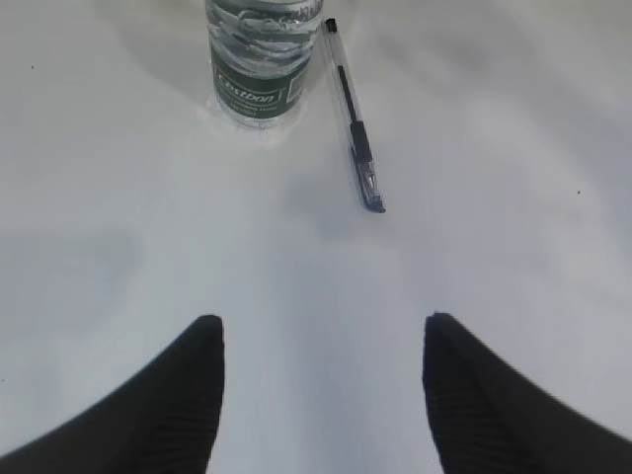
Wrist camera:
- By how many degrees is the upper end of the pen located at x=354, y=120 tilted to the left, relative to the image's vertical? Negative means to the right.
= 13
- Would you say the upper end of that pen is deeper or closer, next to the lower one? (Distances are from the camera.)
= deeper
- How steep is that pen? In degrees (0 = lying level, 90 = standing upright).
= 3°
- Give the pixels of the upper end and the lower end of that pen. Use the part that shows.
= x=330, y=18 and x=376, y=214
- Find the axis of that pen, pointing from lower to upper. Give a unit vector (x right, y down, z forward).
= (-0.20, -0.96, 0.20)
